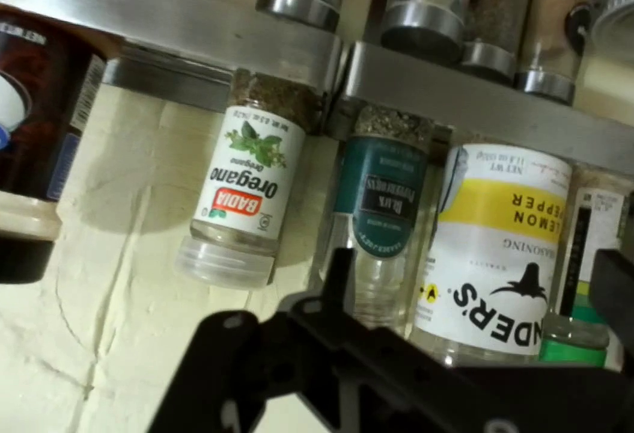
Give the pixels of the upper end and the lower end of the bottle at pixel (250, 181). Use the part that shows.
(276, 75) and (224, 286)

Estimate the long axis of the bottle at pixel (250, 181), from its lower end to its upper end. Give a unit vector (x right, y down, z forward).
(0.22, -0.97, 0.06)

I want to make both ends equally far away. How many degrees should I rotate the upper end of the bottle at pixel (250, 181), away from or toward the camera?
Turn it toward the camera by 6 deg

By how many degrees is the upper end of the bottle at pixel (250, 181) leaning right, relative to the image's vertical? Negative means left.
14

